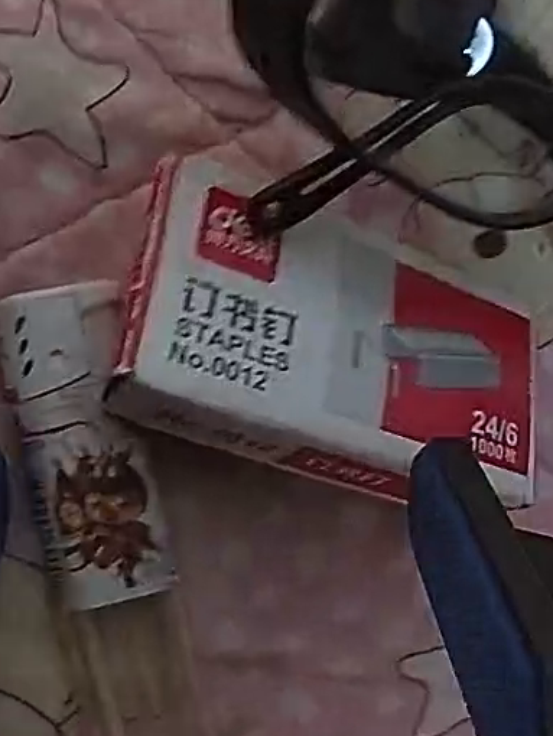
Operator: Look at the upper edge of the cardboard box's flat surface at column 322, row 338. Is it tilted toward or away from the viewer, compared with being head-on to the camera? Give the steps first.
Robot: Normal (right, down, forward): x=0.44, y=-0.33, z=-0.84
Result: away
